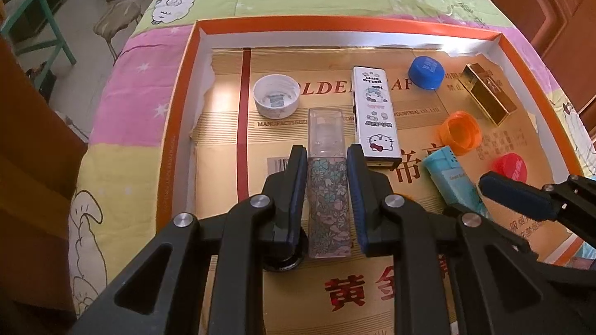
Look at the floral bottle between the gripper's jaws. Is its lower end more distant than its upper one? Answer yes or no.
No.
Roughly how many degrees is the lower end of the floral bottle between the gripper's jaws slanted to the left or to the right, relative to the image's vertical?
To the right by 2°.
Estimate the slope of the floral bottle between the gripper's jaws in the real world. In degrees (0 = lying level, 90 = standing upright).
6°.
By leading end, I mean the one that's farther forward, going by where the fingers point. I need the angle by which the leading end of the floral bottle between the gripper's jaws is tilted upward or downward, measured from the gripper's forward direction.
Upward by 39°.
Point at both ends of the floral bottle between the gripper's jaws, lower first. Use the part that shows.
[330, 258] and [326, 108]
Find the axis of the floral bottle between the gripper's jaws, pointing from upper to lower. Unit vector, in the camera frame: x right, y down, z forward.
(-0.03, 0.96, -0.29)
